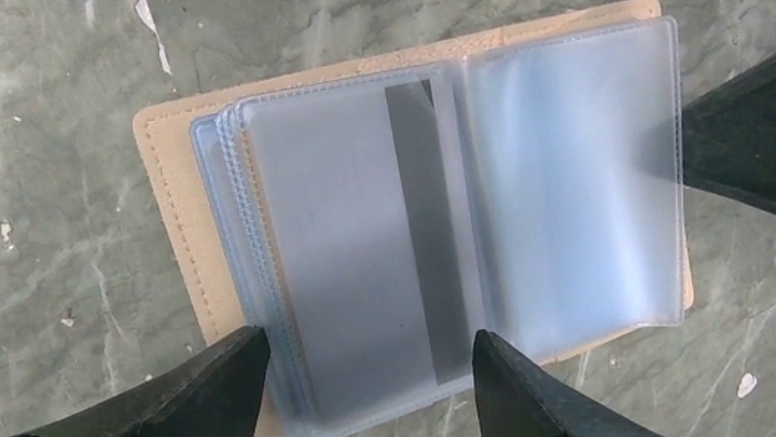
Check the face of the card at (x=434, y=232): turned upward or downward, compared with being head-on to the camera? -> Down
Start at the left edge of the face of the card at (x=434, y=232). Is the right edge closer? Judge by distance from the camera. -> Nope
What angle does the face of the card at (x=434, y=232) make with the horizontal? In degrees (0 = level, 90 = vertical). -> 3°
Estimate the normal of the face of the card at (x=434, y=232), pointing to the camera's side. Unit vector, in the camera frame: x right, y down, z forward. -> (0.36, 0.12, -0.93)
